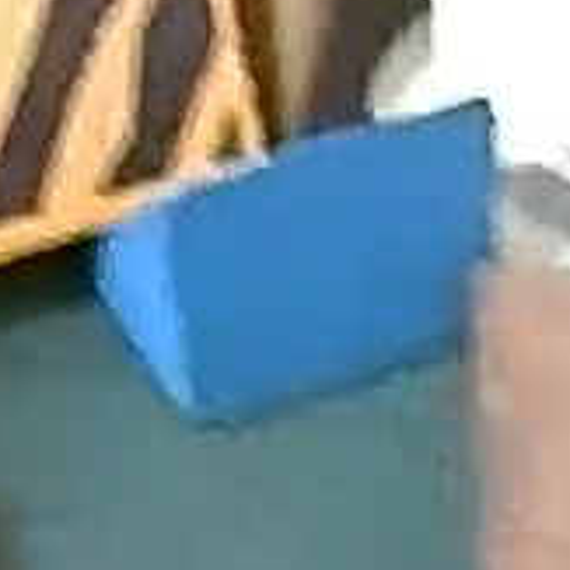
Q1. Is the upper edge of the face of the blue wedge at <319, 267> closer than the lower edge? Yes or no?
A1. Yes.

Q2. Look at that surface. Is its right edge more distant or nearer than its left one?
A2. More distant.

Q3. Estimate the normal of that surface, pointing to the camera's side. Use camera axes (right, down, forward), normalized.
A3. x=0.36, y=0.51, z=-0.78

